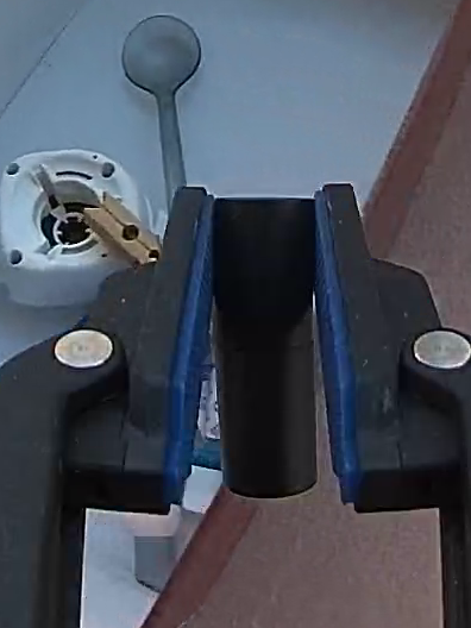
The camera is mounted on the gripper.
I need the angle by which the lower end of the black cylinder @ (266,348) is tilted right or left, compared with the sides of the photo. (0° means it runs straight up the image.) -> 2° right
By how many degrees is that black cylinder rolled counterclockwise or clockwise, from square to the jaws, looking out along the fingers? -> 2° counterclockwise
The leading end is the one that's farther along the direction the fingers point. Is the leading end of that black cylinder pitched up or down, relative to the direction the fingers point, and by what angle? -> 69° up
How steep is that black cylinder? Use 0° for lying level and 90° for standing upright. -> 30°
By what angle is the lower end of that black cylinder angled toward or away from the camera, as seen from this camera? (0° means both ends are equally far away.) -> 20° away
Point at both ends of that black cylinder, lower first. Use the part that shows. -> (272,497) and (260,197)
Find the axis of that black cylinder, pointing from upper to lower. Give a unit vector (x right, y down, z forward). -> [0.04, 0.96, 0.28]
